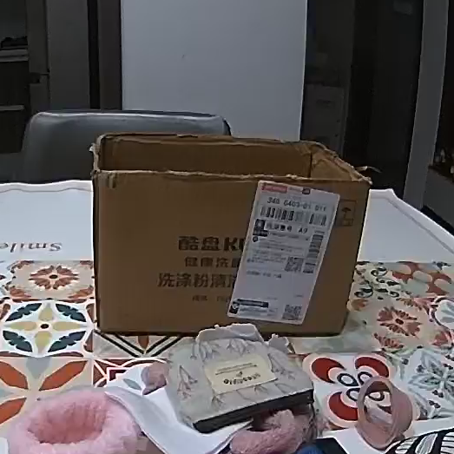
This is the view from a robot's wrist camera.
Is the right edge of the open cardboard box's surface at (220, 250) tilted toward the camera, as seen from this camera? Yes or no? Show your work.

Normal (right, down, forward): x=0.17, y=0.38, z=-0.91
Result: No

